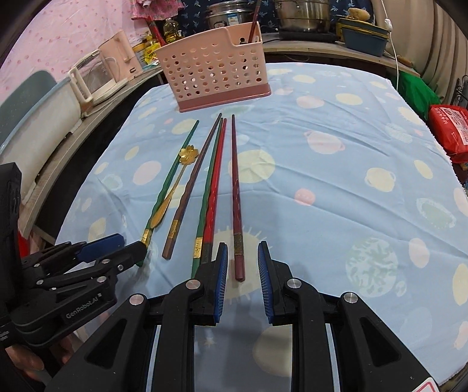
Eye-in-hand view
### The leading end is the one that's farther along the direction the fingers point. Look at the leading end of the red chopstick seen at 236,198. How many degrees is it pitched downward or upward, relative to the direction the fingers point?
upward by 40 degrees

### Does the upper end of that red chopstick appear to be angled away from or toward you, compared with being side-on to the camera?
away from me

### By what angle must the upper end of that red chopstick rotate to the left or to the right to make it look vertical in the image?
turn it to the right by 3 degrees

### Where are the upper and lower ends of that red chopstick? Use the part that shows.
233,114 and 240,281

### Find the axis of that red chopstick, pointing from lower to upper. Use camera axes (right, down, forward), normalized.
[-0.03, -0.79, 0.61]

